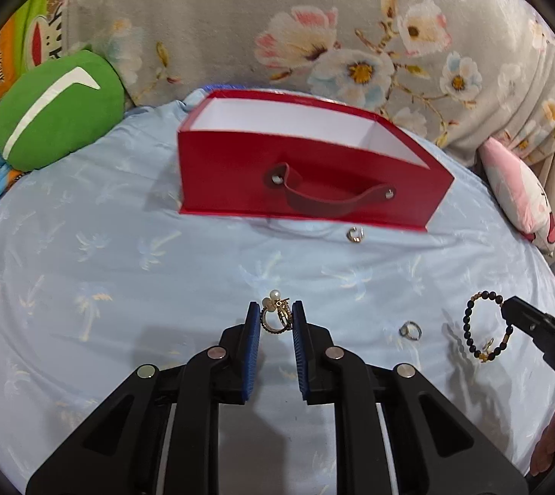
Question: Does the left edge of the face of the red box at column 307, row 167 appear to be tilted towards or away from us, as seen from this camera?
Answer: towards

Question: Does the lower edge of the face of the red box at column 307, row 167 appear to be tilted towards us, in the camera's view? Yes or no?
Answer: no

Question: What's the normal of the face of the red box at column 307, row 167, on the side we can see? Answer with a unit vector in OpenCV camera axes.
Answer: x=0.08, y=0.74, z=-0.67

